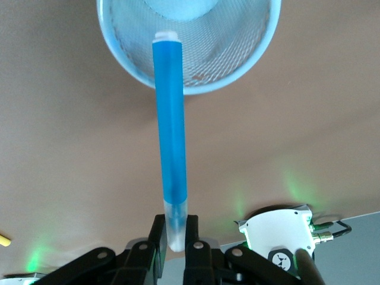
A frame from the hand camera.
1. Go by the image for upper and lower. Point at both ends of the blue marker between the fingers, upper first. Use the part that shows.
(x=166, y=31) and (x=179, y=251)
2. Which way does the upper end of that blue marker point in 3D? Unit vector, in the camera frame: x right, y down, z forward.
x=-0.02, y=-0.93, z=-0.38
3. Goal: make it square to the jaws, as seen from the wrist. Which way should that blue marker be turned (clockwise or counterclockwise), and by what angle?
turn it 1 degree clockwise
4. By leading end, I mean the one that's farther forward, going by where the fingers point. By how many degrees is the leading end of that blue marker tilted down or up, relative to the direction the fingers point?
74 degrees down
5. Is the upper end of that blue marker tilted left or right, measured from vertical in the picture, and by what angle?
3 degrees left
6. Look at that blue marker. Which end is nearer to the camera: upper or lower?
the upper end
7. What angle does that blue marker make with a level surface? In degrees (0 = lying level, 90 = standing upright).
29 degrees
